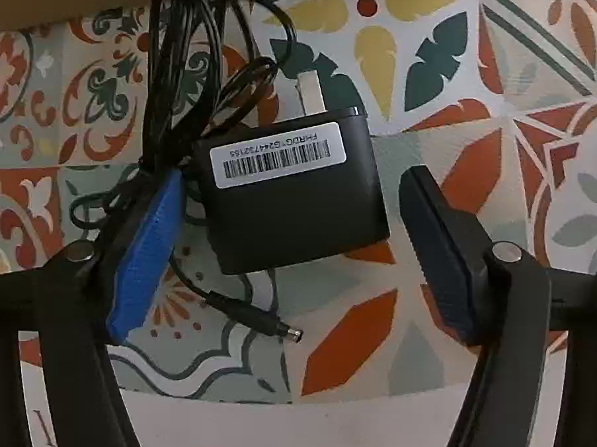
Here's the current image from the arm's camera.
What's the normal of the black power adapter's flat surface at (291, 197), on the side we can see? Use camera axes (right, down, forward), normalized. x=0.01, y=0.19, z=-0.98
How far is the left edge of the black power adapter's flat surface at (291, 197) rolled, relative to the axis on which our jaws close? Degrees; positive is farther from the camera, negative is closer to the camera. 1
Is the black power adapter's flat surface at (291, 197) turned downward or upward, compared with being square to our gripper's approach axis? upward
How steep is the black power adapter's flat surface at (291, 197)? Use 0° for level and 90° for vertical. 10 degrees
